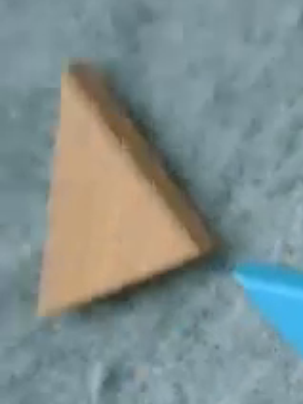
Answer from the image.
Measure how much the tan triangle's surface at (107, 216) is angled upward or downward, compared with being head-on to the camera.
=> 21 degrees downward
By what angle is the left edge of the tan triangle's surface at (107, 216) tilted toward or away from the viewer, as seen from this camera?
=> 29 degrees away from the viewer
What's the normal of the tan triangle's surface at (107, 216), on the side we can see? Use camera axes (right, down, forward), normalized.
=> x=-0.43, y=0.30, z=-0.85
